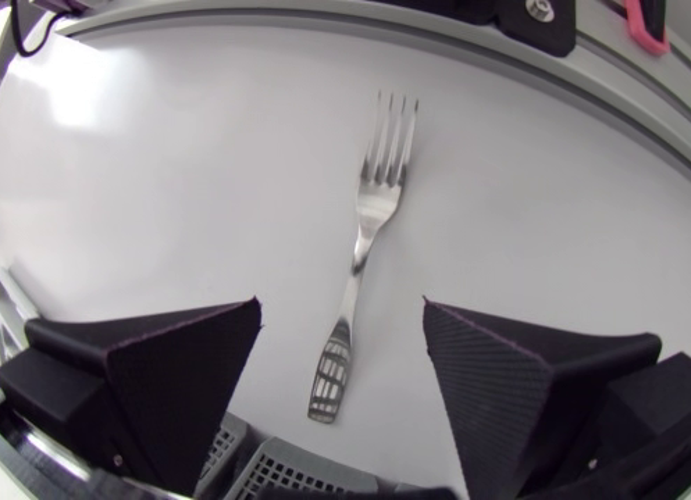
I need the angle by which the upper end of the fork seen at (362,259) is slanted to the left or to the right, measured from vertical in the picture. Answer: to the right by 14°
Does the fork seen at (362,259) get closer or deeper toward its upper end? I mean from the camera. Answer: closer
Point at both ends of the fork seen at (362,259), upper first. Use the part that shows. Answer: (401,95) and (319,421)
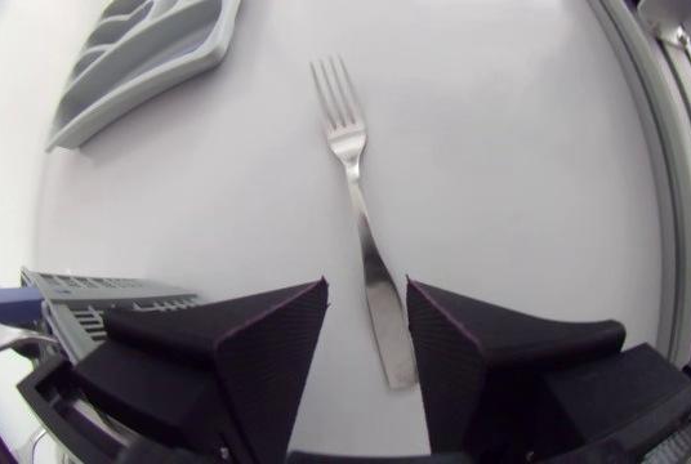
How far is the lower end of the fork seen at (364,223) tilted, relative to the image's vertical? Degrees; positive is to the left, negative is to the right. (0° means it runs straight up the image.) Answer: -13
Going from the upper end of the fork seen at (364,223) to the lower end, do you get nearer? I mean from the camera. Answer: yep
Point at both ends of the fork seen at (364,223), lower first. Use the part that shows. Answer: (403,387) and (329,57)
